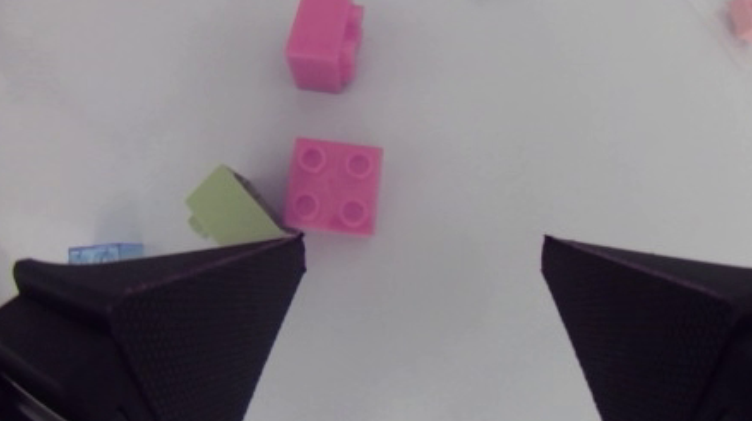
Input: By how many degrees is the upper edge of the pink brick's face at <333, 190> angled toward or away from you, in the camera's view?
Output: away by 8°
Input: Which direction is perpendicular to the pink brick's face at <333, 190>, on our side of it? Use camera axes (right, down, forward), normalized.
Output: [0.04, -0.09, -1.00]
